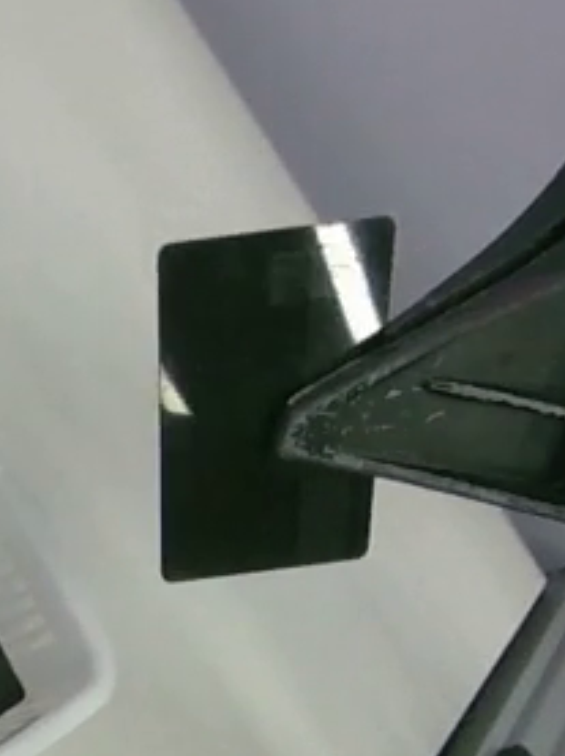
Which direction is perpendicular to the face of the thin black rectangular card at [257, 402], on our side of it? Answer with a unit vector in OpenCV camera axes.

[0.40, 0.20, -0.90]

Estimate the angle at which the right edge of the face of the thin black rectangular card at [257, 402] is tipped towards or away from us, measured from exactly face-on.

Away by 23°.

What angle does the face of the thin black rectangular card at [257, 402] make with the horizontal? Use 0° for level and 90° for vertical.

51°.

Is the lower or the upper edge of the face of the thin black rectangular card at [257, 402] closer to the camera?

Upper.

